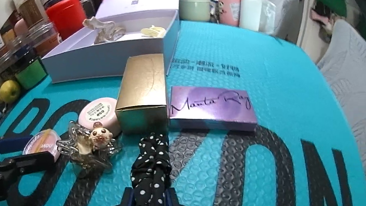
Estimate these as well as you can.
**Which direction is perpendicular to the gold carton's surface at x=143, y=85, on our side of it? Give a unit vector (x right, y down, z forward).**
[0.01, -0.74, -0.68]

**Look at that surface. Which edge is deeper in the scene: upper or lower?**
Upper

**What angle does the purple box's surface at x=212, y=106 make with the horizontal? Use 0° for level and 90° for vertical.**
2 degrees

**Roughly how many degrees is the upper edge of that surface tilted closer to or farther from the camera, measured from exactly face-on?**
Farther by 46 degrees

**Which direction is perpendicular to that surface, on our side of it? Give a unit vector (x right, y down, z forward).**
[0.00, -0.72, -0.69]

